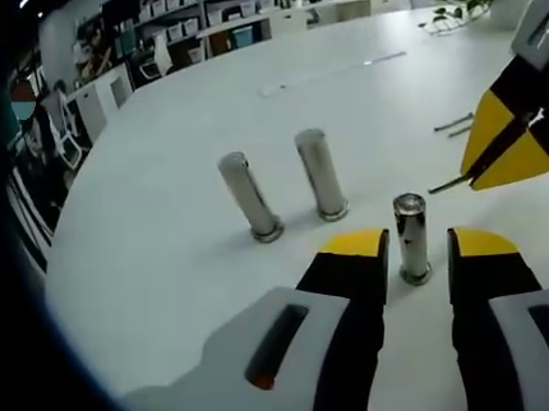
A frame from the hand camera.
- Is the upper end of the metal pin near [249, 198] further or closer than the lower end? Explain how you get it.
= Ends: upper [227, 154]; lower [274, 239]
Axis, lower to upper (right, down, forward): (-0.36, -0.69, -0.63)
Result: closer
